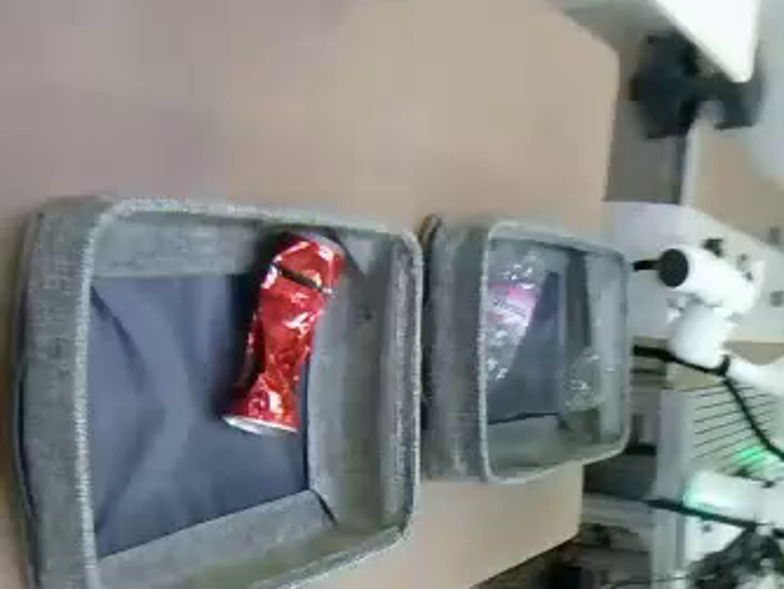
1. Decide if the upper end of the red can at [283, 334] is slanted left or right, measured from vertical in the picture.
right
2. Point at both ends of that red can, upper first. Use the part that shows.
[311, 234] and [258, 434]
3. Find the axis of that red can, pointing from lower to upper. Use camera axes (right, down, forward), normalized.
[0.25, -0.95, 0.20]
